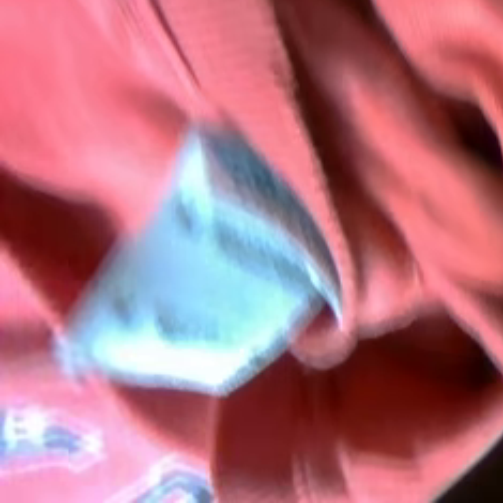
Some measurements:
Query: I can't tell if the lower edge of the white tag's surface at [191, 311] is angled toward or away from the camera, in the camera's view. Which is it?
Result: away from the camera
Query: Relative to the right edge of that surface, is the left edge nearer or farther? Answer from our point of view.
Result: farther
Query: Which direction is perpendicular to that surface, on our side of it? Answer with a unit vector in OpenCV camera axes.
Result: [-0.42, 0.45, -0.79]
